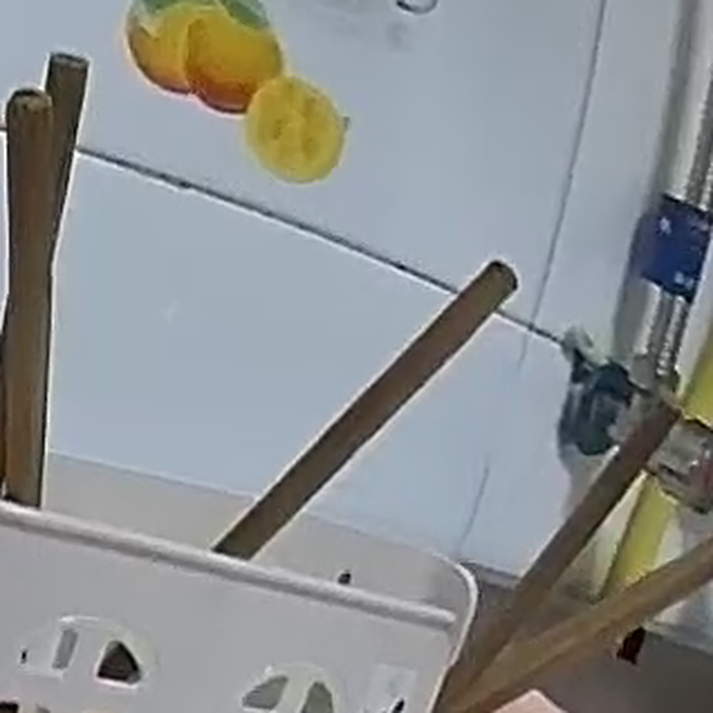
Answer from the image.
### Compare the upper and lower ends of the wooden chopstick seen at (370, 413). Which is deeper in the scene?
Lower.

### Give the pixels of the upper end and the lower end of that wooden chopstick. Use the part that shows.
(510, 267) and (224, 559)

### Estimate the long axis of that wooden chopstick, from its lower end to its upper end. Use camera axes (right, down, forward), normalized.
x=0.69, y=-0.70, z=-0.19

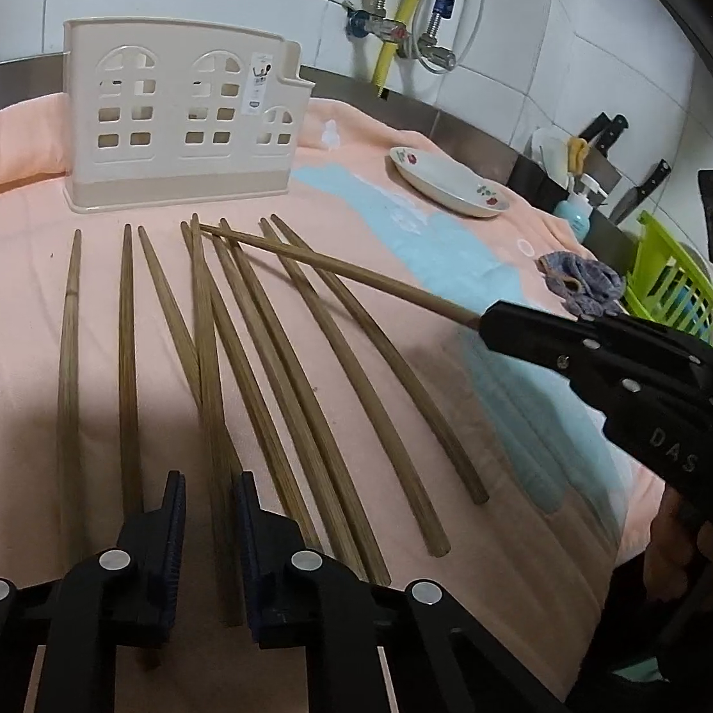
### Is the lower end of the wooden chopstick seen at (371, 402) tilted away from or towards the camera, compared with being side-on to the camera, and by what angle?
Towards by 31 deg.

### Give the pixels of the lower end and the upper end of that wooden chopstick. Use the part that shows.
(443, 555) and (283, 255)

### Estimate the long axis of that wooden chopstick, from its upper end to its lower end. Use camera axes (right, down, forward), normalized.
x=0.44, y=0.73, z=-0.53

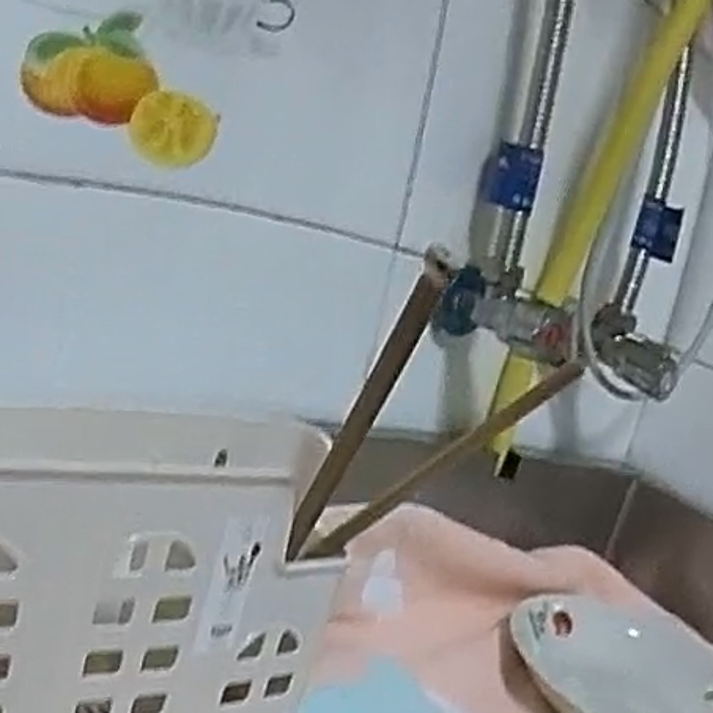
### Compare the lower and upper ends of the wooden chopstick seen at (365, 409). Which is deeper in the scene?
Lower.

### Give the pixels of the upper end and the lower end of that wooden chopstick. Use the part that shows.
(443, 264) and (285, 555)

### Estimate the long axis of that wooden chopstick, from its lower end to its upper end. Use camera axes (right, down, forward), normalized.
x=0.38, y=-0.74, z=-0.56

